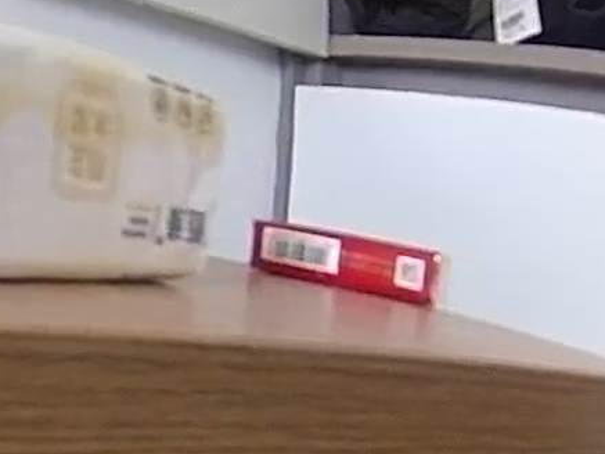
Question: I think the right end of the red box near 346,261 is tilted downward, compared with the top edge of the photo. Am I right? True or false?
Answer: true

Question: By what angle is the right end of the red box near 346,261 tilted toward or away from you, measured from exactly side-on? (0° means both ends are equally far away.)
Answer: 12 degrees toward

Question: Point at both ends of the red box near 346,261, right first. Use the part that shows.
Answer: 440,281 and 251,244

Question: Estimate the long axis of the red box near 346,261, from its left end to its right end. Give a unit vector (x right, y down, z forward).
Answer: (0.96, 0.12, -0.26)

